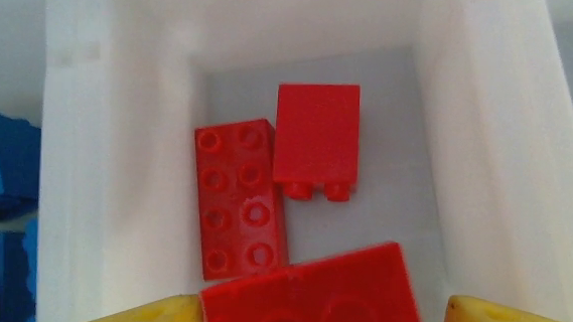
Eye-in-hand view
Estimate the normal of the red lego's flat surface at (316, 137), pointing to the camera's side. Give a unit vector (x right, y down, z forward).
[-0.18, -0.15, -0.97]

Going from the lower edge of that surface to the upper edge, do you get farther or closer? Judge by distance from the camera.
farther

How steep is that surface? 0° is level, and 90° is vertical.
3 degrees

